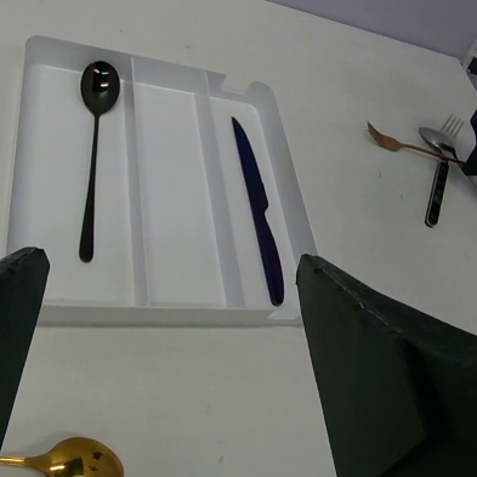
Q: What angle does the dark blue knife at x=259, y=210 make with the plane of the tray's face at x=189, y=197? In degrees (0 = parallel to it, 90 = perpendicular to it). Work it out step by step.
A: Ends: lower x=280, y=304; upper x=237, y=116
Axis, upper to lower (right, down, forward): (0.17, 0.89, -0.43)
Other normal: (0.44, -0.45, -0.78)
Result: 1°
